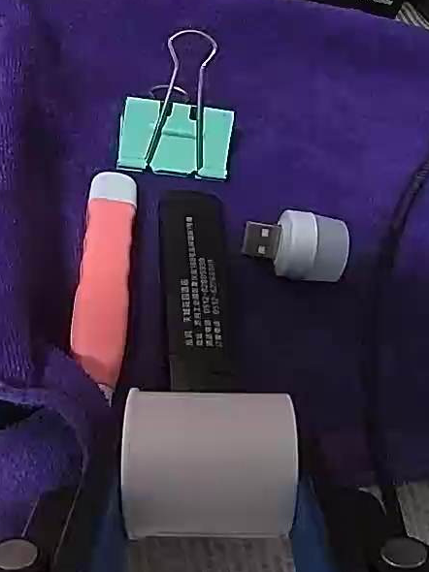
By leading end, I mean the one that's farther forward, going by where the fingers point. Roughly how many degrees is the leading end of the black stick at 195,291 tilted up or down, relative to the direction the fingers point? 43 deg up
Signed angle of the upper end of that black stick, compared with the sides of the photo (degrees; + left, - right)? 3
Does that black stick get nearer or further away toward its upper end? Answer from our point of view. further away
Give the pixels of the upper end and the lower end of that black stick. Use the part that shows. 191,189 and 200,393
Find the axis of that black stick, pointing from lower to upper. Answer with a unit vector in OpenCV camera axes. (-0.06, -0.85, 0.53)
